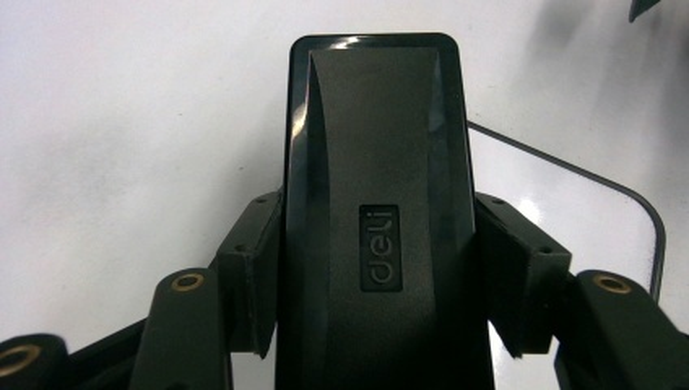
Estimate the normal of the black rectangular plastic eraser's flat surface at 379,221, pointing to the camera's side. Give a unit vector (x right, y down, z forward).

(-0.01, -0.24, -0.97)

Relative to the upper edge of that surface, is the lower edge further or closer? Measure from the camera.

closer

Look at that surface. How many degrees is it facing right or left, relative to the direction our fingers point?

1° left

